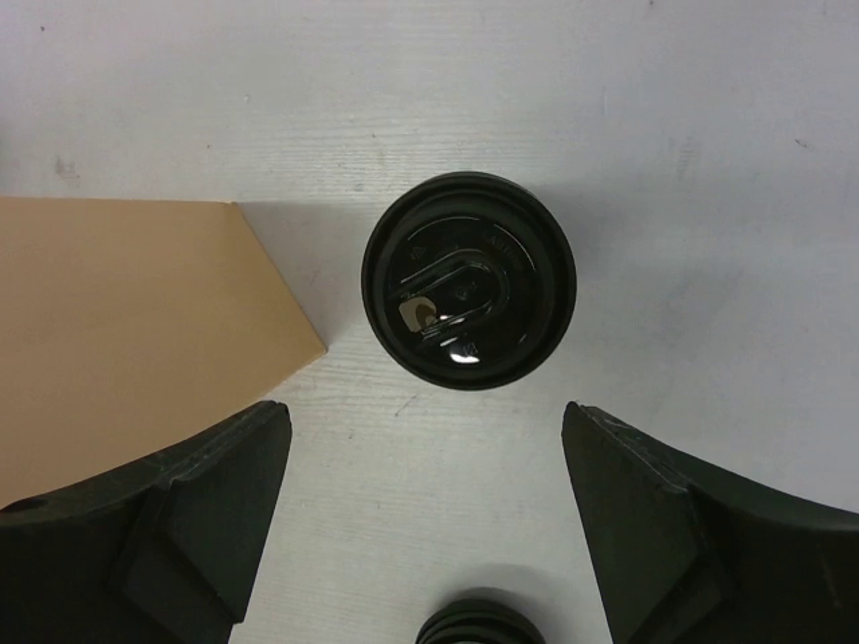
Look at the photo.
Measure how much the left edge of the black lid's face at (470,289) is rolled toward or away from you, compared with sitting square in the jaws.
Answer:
11 degrees away from me
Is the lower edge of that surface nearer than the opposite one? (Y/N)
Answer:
N
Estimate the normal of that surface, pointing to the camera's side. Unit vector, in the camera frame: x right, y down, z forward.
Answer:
[-0.18, 0.23, -0.96]
